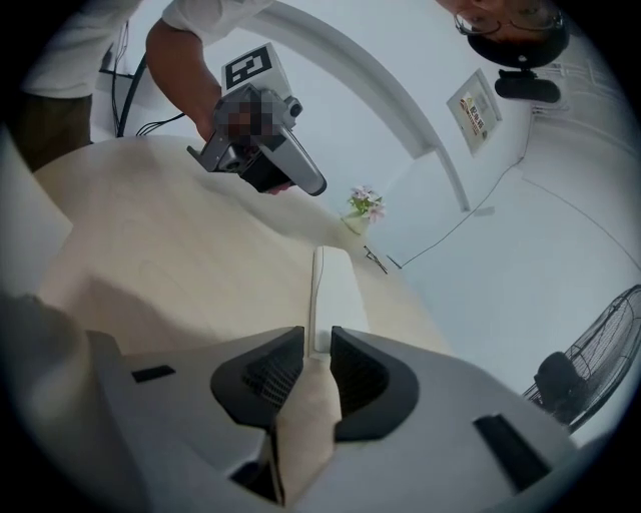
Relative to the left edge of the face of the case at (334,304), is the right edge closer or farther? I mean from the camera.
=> farther
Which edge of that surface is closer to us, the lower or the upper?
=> lower
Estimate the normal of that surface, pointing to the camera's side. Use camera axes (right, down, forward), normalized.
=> [0.33, -0.76, -0.56]
